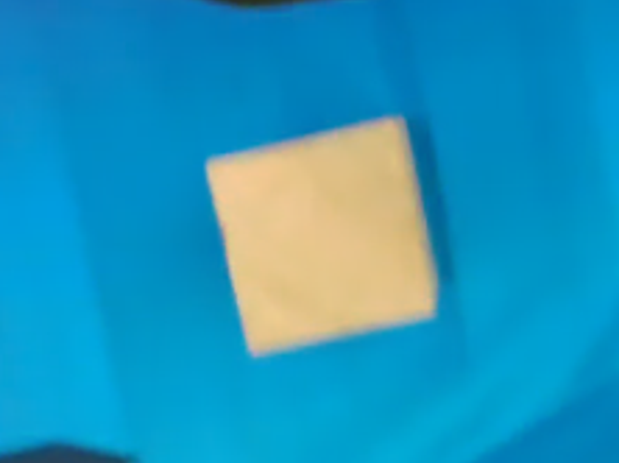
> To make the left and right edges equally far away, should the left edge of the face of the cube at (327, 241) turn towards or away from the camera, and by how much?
Turn it 7° towards the camera.
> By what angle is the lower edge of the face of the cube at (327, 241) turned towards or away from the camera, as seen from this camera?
5° away.
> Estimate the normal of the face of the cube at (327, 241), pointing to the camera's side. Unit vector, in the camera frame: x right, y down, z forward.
[-0.13, 0.08, -0.99]
